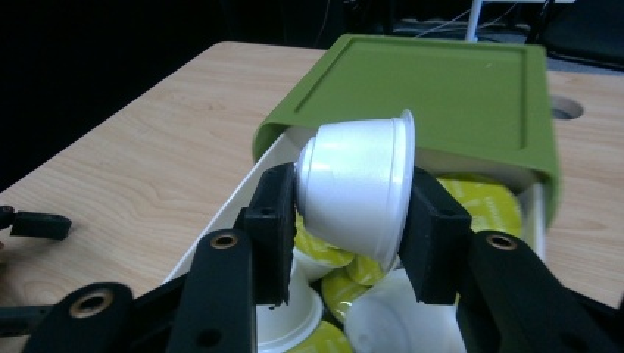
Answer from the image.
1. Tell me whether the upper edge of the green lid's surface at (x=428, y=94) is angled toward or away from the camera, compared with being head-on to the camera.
Away
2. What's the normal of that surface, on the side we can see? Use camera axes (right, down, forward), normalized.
(-0.12, -0.72, -0.69)
